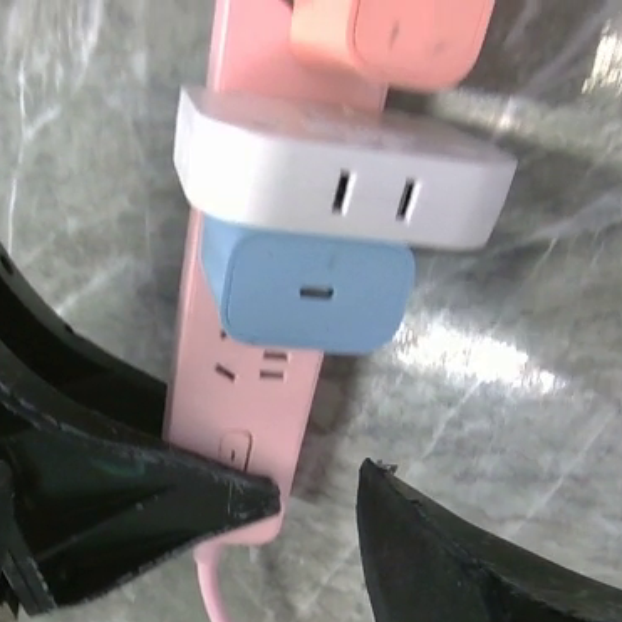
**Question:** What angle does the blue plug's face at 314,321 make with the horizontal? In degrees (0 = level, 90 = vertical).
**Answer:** 45 deg

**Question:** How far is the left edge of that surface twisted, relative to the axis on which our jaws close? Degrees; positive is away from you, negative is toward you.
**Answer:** -5

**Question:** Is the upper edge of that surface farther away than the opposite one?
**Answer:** nope

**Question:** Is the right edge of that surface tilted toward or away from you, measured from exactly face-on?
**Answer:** away

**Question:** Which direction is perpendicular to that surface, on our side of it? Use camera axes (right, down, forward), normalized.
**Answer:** (0.22, 0.41, -0.88)

